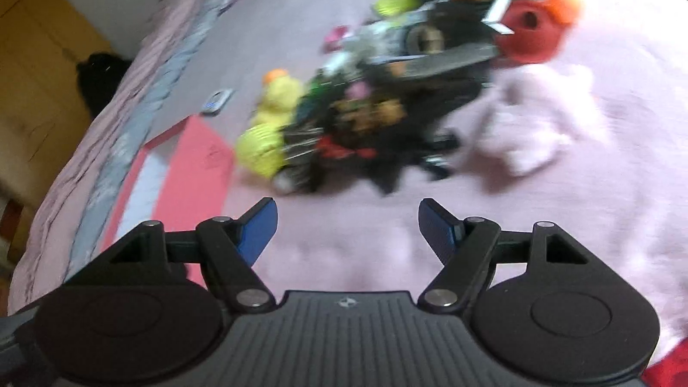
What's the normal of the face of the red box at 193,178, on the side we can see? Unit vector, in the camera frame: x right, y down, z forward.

x=0.85, y=-0.24, z=-0.47

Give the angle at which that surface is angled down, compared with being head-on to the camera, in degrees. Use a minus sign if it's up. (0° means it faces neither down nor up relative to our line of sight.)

-16

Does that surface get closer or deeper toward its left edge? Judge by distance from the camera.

Closer.

